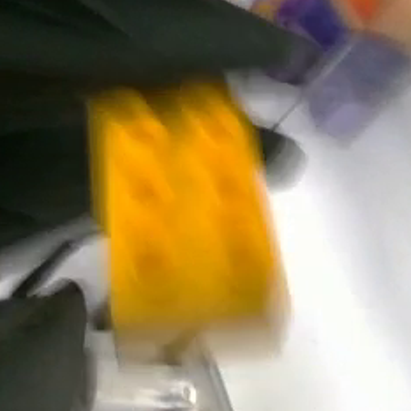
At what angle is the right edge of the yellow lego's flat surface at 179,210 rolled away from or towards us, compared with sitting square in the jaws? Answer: 0 deg
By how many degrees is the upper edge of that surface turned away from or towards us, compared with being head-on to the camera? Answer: 28 deg away from us
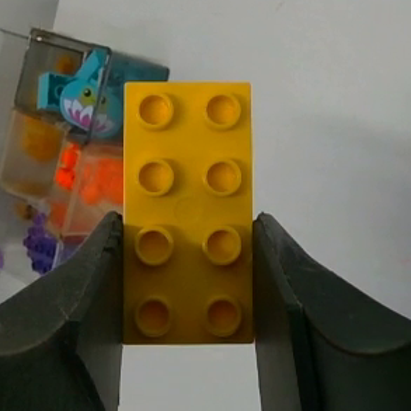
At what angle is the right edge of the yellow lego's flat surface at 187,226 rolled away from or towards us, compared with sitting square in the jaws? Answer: 2 deg away from us
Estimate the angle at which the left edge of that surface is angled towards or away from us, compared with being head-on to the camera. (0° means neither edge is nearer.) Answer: 1 deg towards us
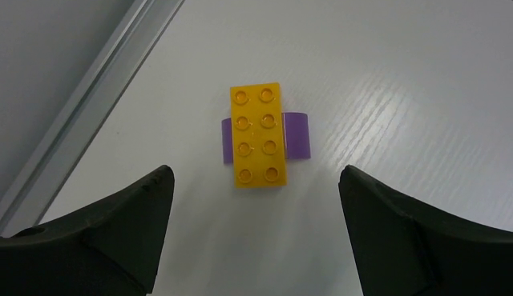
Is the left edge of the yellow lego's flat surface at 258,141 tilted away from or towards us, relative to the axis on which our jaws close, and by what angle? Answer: 6 deg away from us
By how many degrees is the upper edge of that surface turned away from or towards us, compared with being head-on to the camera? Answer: 1 deg away from us
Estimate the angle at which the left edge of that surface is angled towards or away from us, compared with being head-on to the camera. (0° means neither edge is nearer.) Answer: 6 deg away from us
